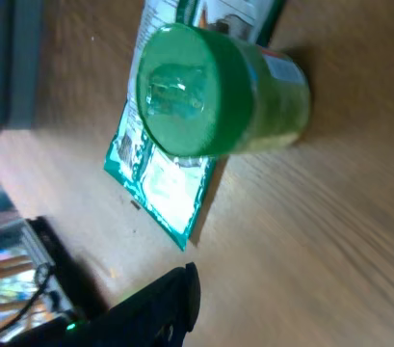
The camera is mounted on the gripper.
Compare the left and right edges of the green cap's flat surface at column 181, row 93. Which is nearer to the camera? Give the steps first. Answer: Normal (right, down, forward): (-0.77, 0.15, -0.62)
Result: Right
